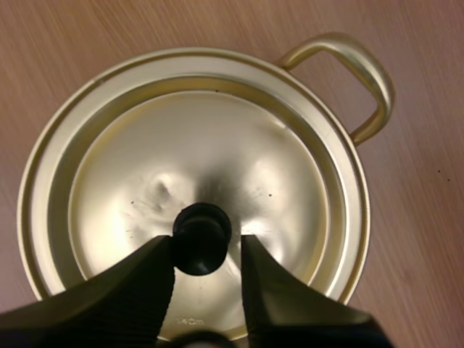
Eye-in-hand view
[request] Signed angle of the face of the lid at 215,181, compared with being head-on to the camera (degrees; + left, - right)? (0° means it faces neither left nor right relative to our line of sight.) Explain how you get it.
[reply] Normal (right, down, forward): [-0.04, 0.12, -0.99]
Result: 6
